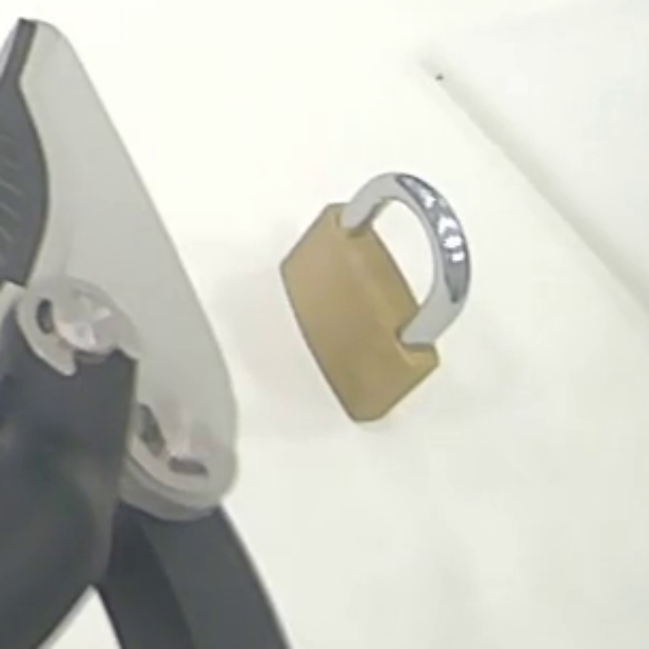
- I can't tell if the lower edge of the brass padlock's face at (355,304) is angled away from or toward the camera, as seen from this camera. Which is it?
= away
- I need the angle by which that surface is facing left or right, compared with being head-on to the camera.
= 54° left
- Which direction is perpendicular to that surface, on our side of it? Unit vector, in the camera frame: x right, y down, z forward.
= [-0.82, 0.10, -0.56]
